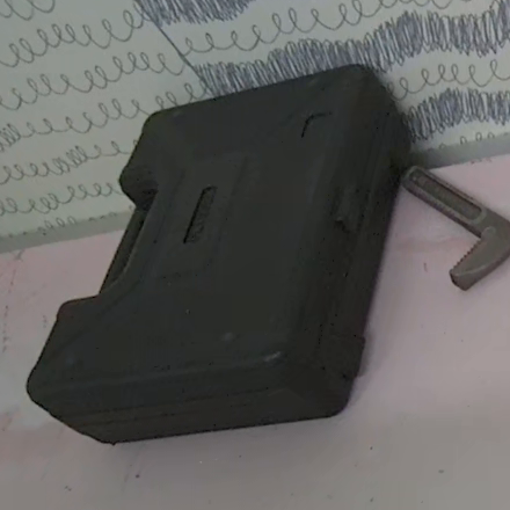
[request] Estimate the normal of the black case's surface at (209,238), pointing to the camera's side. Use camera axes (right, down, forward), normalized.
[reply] (-0.58, -0.61, -0.54)
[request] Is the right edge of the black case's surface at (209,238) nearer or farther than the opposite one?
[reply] nearer
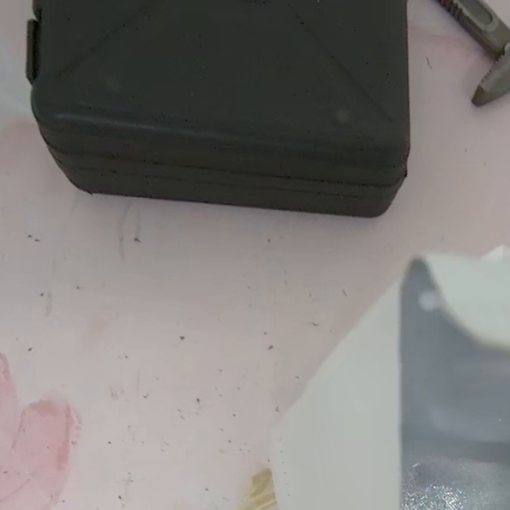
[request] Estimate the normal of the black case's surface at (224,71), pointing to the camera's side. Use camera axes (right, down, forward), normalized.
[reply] (-0.01, -0.41, -0.91)
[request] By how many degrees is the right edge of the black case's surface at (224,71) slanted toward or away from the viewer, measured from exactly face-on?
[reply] 2 degrees toward
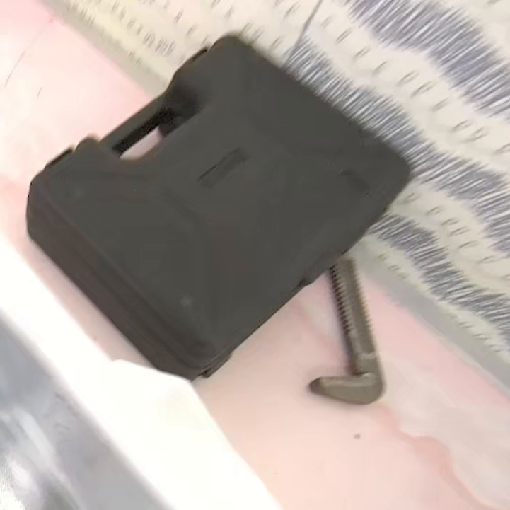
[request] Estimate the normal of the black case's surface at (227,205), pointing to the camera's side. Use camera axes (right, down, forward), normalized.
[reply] (0.39, -0.55, -0.73)
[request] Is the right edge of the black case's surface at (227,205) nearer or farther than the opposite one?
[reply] farther
